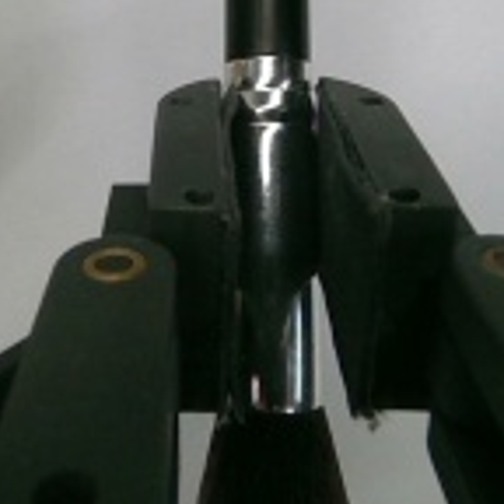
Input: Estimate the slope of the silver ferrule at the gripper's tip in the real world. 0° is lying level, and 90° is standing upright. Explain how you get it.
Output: Ends: upper column 274, row 57; lower column 279, row 411
Axis, lower to upper (right, down, forward): [-0.01, -1.00, -0.09]
Up: [0.05, -0.09, -0.99]
Result: 10 deg
